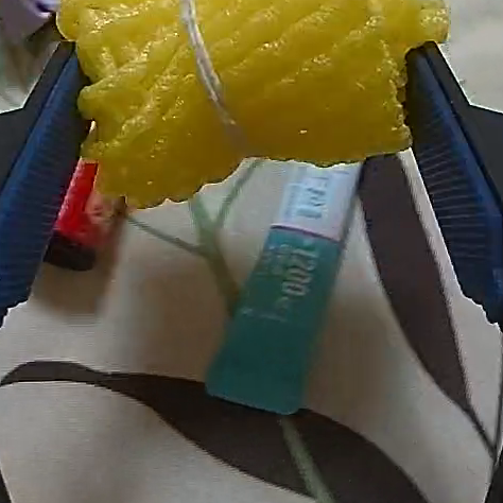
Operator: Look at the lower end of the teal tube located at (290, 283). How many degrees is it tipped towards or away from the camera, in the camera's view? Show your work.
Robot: Ends: lower (247, 406); upper (329, 155)
Axis, upper to lower (right, down, forward): [-0.31, 0.93, -0.20]
Result: towards the camera by 10 degrees
